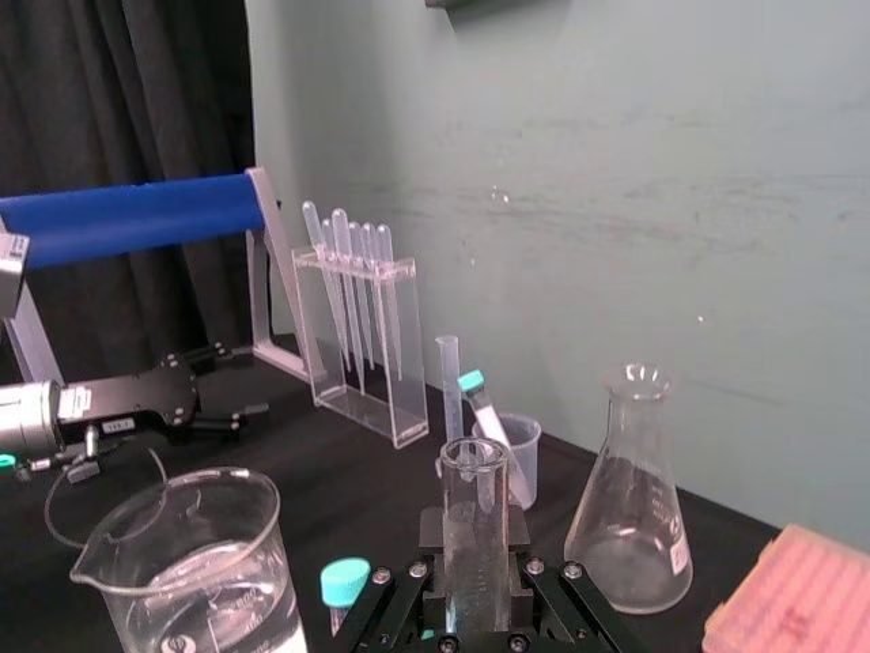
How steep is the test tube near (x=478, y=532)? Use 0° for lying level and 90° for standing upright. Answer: 71 deg
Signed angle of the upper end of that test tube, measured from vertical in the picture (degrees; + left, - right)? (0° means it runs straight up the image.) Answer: -1
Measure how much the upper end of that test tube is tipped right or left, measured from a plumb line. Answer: 4 deg right
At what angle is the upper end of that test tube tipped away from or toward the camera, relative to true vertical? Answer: 19 deg away from the camera
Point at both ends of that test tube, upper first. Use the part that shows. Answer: (x=479, y=438) and (x=477, y=636)
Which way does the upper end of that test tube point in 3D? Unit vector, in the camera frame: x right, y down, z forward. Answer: x=0.01, y=-1.00, z=-0.02
